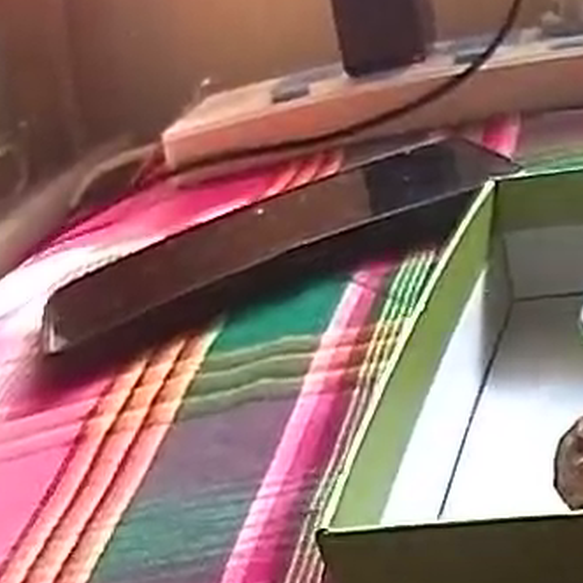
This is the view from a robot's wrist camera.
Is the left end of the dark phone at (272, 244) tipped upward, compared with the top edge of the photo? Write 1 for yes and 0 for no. 0
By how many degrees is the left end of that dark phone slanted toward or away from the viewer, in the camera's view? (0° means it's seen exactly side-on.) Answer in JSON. {"direction": "toward", "degrees": 6}
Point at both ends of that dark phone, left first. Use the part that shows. (40, 345) and (514, 166)
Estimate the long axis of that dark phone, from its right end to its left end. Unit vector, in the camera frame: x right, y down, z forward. (-0.94, 0.33, -0.10)
